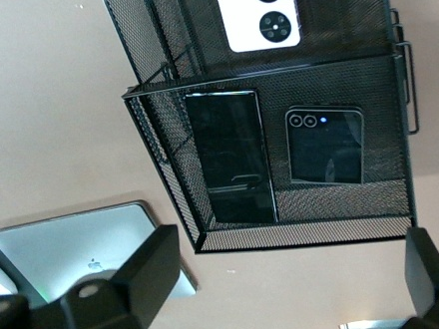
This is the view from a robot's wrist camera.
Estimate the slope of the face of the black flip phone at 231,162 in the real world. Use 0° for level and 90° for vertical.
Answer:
3 degrees
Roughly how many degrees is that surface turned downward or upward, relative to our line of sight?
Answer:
39 degrees down
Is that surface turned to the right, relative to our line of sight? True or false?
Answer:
false
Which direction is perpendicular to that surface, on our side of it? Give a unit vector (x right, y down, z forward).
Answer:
x=-0.34, y=0.60, z=-0.72
